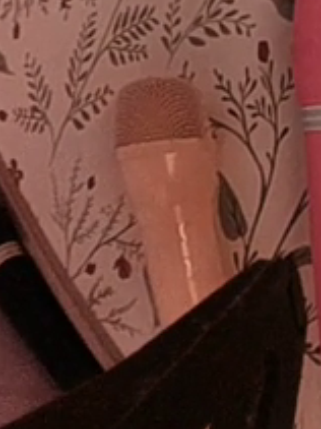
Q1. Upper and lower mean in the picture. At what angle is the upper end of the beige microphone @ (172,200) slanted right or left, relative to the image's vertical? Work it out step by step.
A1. Ends: upper (156,77); lower (197,321)
Result: 9° left

